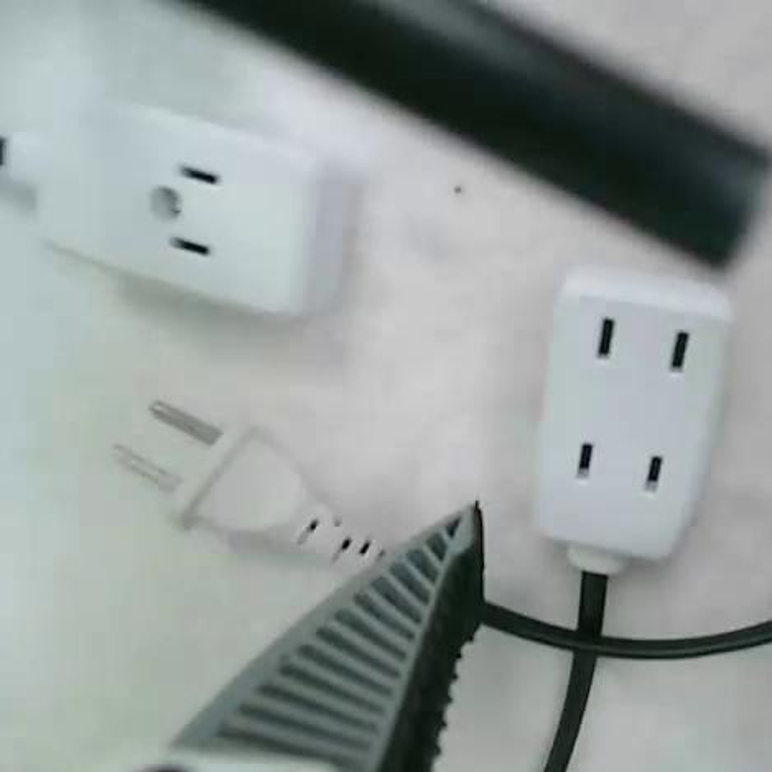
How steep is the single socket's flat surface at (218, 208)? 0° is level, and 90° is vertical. 1 degree
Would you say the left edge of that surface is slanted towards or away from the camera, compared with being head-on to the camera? away from the camera
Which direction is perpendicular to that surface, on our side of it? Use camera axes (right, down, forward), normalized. x=-0.30, y=0.20, z=-0.93
